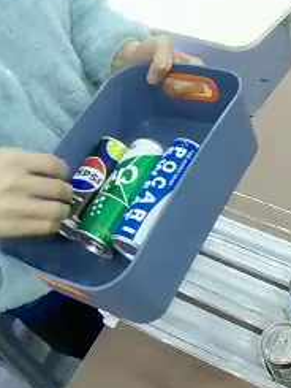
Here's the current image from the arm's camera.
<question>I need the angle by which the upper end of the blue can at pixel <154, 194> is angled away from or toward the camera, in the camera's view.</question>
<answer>Away by 25°.</answer>
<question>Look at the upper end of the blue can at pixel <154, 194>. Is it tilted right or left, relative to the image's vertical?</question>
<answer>Right.</answer>
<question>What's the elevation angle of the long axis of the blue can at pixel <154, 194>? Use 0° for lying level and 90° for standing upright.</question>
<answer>0°.</answer>
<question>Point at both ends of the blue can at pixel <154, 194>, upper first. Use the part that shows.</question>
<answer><190, 139> and <119, 251></answer>
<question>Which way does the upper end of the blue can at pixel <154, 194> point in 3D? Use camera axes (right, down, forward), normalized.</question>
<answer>(0.50, -0.76, 0.41)</answer>
